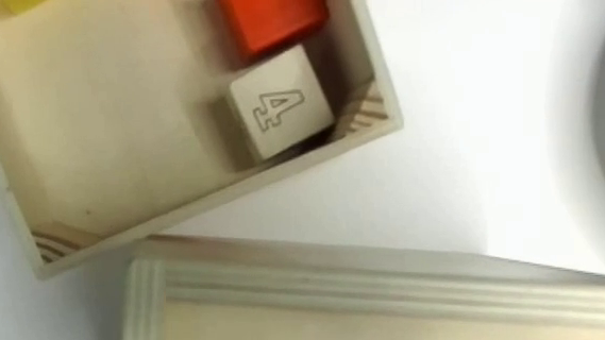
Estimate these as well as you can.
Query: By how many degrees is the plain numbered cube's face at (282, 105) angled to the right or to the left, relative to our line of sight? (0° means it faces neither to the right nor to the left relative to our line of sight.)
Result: Right by 7°.
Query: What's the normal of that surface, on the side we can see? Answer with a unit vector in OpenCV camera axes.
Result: x=0.15, y=-0.01, z=-0.99
